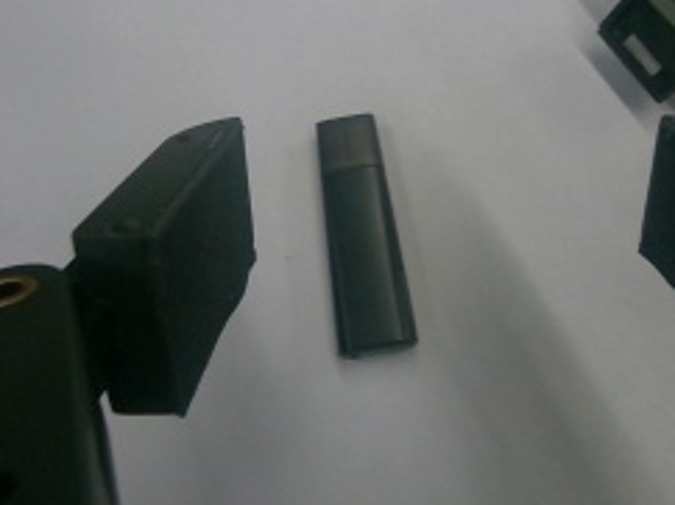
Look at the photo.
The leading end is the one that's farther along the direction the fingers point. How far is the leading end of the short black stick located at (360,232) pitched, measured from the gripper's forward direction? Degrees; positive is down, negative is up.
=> -48
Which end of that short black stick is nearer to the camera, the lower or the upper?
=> the lower end
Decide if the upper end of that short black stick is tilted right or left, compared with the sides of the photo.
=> left
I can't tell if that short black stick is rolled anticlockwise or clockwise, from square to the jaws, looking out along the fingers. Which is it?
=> anticlockwise
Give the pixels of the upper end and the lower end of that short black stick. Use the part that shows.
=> (342,116) and (380,351)
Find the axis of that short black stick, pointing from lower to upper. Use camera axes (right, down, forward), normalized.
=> (-0.14, -0.94, 0.30)
